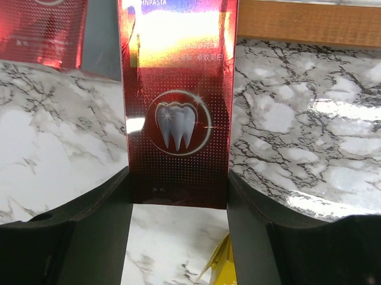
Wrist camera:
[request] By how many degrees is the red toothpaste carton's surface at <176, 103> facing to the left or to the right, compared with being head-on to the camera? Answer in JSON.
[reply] {"direction": "left", "degrees": 9}
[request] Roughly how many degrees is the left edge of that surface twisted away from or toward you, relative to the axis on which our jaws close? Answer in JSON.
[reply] {"direction": "away", "degrees": 5}
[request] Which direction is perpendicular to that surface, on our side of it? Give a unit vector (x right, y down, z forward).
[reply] x=-0.10, y=0.27, z=-0.96
